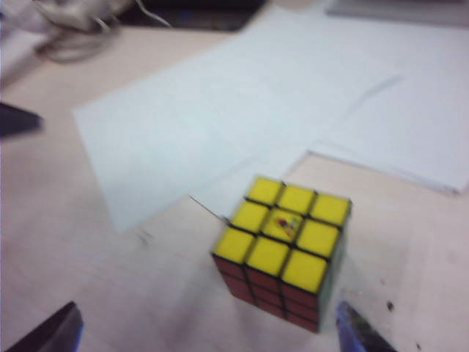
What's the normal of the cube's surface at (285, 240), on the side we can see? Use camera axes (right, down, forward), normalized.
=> x=-0.19, y=-0.65, z=-0.73
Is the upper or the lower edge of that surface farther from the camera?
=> Upper
